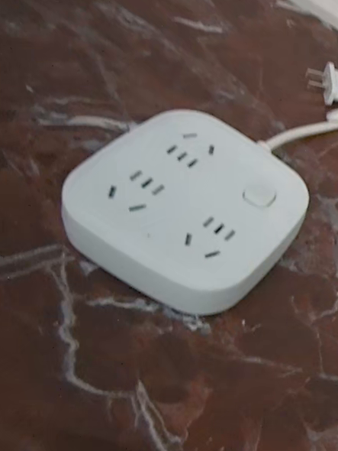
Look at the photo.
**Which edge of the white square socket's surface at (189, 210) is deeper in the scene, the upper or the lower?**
upper

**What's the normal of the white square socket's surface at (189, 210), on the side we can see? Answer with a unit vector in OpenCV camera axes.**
[0.04, -0.55, -0.83]

